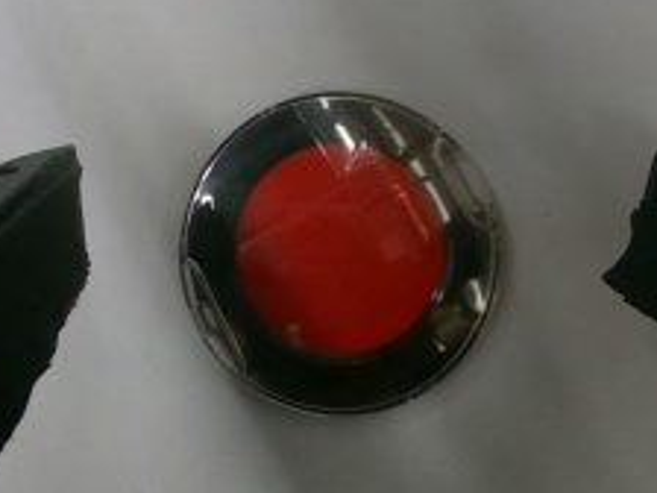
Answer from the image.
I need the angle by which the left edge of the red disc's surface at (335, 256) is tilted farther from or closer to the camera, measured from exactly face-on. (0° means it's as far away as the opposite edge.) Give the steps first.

Normal (right, down, forward): x=0.03, y=0.03, z=-1.00
Result: Closer by 2°

